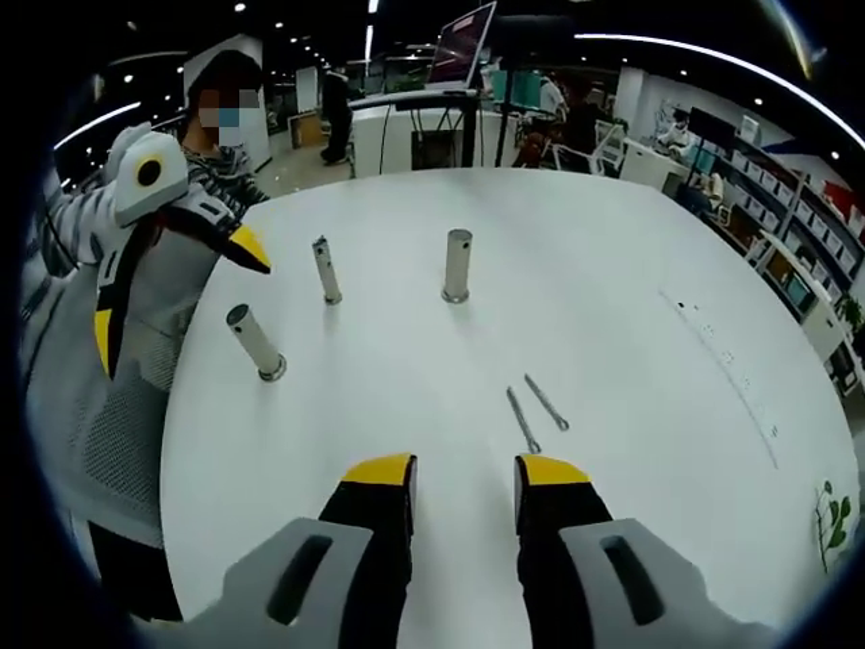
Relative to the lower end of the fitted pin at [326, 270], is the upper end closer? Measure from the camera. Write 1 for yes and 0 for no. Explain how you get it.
Ends: upper [317, 237]; lower [335, 304]
Axis, lower to upper (right, down, forward): x=0.01, y=-0.67, z=-0.74
Result: 1
